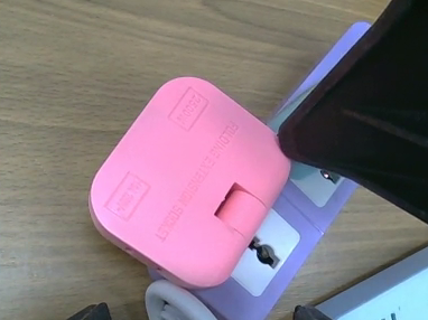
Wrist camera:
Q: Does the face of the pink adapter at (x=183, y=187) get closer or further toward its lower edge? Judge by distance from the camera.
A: Closer.
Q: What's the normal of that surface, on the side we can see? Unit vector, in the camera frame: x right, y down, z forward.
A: x=0.30, y=-0.32, z=-0.90
